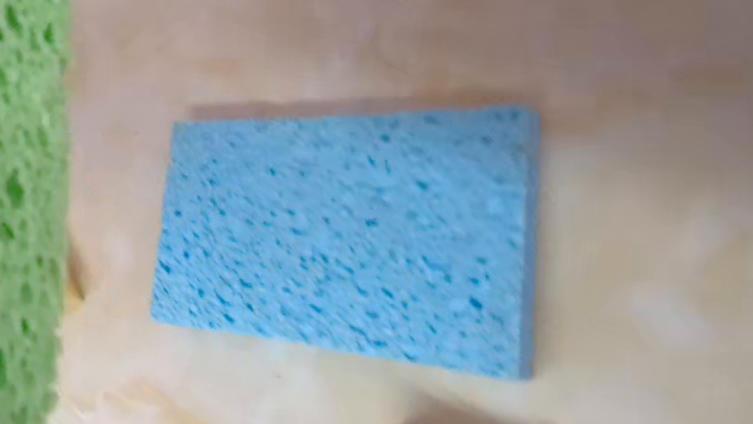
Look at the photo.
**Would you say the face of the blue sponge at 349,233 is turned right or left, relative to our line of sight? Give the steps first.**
Normal (right, down, forward): [-0.33, -0.21, -0.92]
Result: left

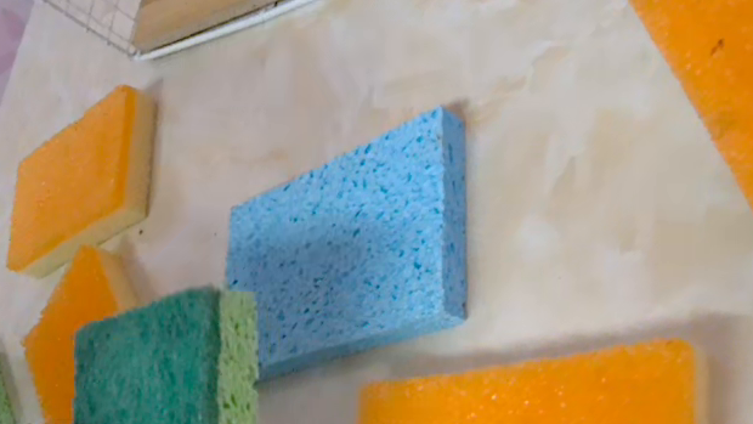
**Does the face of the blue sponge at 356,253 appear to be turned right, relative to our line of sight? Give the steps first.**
Normal (right, down, forward): [-0.66, -0.36, -0.66]
Result: nope

